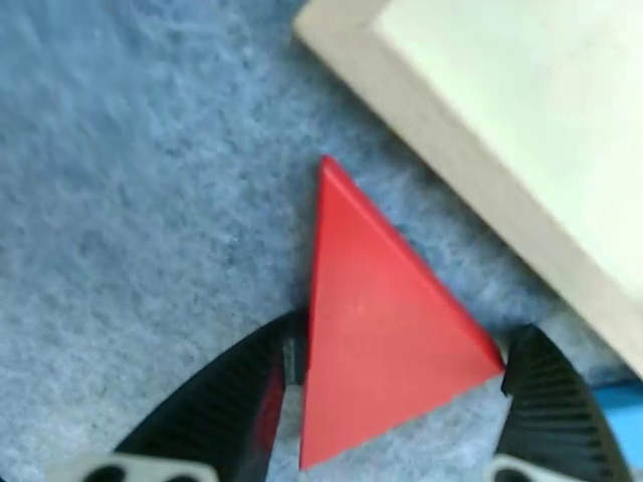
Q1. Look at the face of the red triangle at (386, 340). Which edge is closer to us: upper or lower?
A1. upper

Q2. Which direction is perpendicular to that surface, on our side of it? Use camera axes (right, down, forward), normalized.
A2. x=-0.07, y=0.47, z=-0.88

